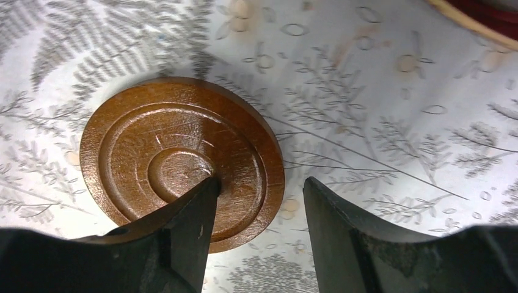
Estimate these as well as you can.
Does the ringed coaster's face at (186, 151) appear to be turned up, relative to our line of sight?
No
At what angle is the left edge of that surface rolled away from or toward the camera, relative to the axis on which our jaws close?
Away from the camera by 2 degrees
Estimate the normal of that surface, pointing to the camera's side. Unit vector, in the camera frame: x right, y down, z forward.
(-0.05, 0.45, -0.89)
